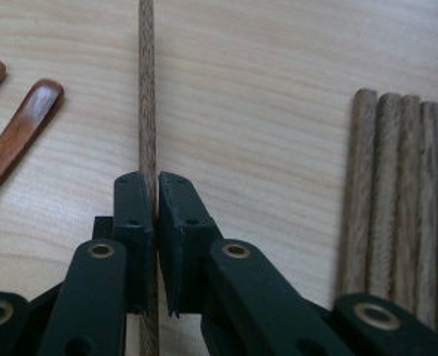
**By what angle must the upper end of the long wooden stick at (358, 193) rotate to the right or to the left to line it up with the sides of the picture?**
Turn it left by 4 degrees

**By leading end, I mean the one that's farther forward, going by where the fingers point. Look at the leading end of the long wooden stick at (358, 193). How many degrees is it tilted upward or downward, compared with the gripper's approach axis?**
Up by 48 degrees

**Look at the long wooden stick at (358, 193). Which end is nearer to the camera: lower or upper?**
Lower

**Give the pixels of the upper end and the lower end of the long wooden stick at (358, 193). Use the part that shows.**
(365, 89) and (351, 296)

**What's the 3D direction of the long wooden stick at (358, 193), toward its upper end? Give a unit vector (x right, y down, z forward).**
[0.22, -0.85, 0.47]

